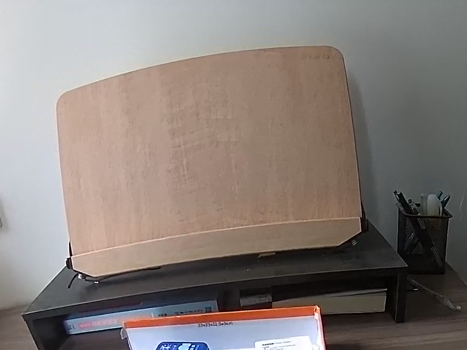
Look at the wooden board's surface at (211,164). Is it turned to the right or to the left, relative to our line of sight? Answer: left
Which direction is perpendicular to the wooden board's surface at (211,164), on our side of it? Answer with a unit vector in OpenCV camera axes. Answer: (-0.09, -0.09, -0.99)
